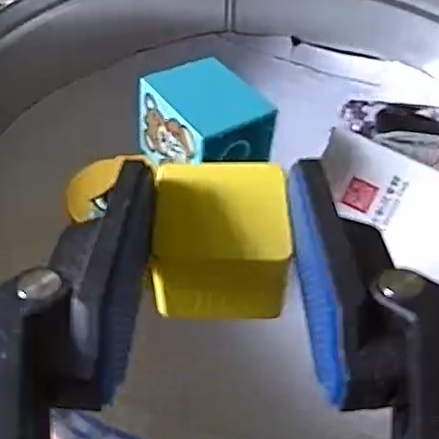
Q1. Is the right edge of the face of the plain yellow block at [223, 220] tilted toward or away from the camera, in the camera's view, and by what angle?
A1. 2° away from the camera

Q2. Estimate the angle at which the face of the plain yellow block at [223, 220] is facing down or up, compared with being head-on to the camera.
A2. 22° up

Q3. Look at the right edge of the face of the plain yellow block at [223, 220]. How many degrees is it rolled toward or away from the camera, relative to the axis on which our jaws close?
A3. 1° away from the camera

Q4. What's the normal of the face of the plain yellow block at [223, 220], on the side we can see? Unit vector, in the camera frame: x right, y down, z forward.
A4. [0.03, -0.37, -0.93]

